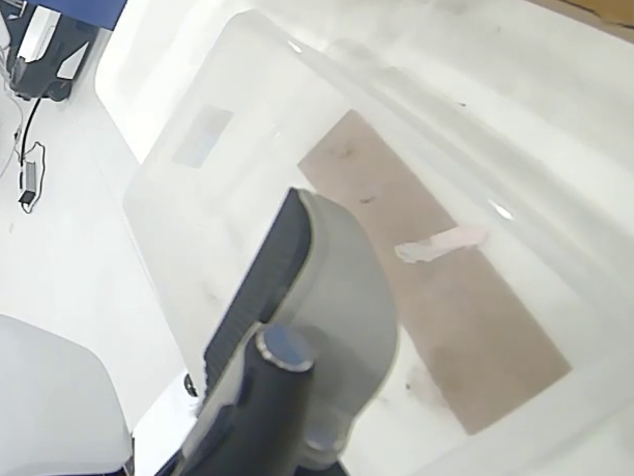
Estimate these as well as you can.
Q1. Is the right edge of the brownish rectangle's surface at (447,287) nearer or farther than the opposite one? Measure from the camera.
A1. nearer

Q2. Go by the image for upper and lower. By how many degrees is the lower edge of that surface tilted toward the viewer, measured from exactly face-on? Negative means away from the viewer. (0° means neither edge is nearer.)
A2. 10

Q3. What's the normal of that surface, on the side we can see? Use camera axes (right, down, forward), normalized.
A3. (-0.63, -0.20, -0.75)

